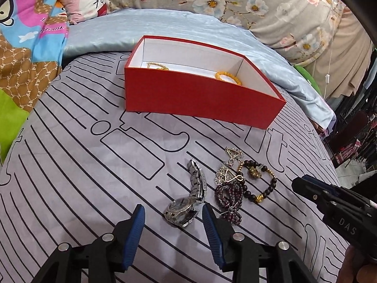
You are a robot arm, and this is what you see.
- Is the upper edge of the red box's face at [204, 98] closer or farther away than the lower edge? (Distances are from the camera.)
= closer
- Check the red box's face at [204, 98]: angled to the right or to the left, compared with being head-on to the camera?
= to the right
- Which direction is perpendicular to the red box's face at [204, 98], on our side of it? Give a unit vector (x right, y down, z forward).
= (0.08, 0.80, -0.60)
